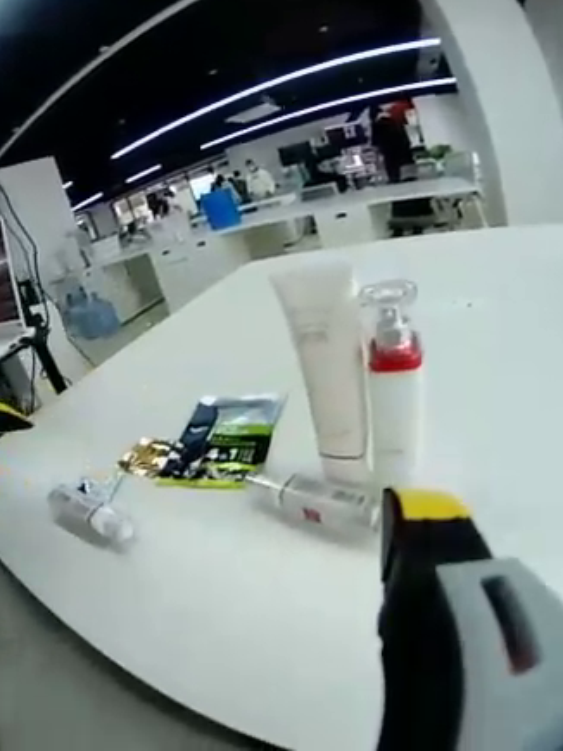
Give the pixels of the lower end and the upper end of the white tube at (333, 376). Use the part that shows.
(347, 489) and (310, 265)
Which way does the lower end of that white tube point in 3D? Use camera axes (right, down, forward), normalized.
x=0.22, y=0.88, z=0.43
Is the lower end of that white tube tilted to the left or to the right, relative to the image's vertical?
Right
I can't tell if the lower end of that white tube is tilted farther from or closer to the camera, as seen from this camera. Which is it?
Farther
